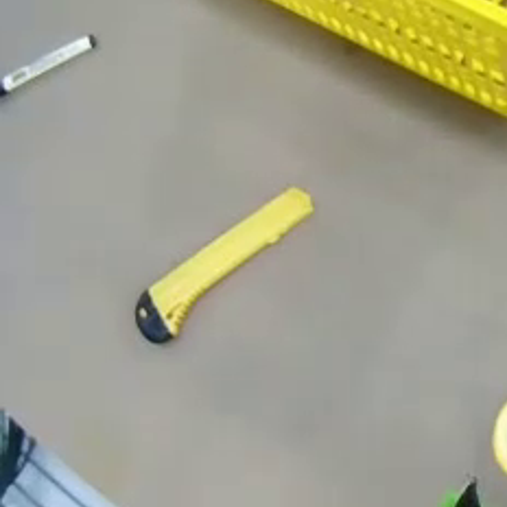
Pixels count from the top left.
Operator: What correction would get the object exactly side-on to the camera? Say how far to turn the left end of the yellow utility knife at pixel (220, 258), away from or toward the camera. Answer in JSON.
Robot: {"turn": "toward", "degrees": 5}
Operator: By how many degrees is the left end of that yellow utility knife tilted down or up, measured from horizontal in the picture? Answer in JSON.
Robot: {"direction": "down", "degrees": 37}
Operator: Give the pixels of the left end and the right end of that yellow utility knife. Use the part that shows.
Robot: (136, 325) and (307, 195)
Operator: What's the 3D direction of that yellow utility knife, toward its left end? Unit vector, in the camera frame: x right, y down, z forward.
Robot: x=-0.82, y=0.58, z=0.06
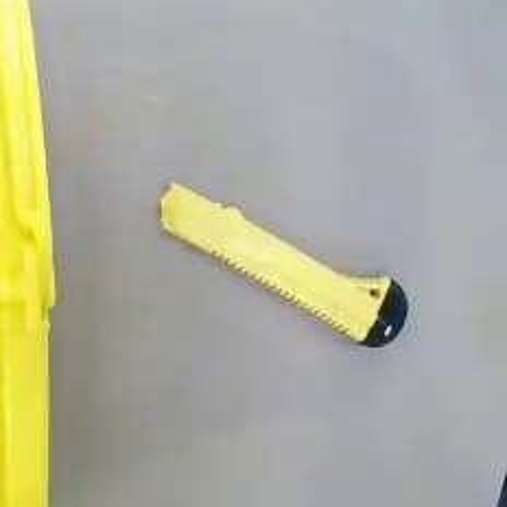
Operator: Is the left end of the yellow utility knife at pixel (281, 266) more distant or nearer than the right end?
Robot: Nearer.
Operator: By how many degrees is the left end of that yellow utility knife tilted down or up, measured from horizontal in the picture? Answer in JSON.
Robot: {"direction": "up", "degrees": 28}
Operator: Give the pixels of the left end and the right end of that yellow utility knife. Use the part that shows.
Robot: (159, 206) and (399, 332)
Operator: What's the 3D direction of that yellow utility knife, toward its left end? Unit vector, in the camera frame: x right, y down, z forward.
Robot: x=-0.85, y=-0.40, z=-0.35
